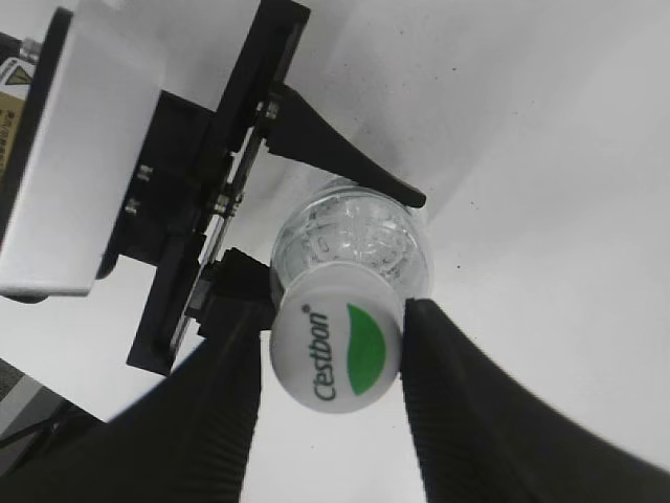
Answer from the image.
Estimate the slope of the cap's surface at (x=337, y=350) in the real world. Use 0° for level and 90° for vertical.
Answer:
3 degrees
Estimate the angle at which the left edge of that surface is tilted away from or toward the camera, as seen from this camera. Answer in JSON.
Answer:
{"direction": "away", "degrees": 6}
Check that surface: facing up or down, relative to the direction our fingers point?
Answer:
Up
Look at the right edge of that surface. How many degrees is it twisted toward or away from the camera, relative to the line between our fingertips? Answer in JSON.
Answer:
{"direction": "toward", "degrees": 7}
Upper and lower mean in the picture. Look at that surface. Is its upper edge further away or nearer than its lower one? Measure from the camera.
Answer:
Nearer
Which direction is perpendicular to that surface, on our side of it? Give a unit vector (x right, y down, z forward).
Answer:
x=-0.10, y=0.19, z=-0.98
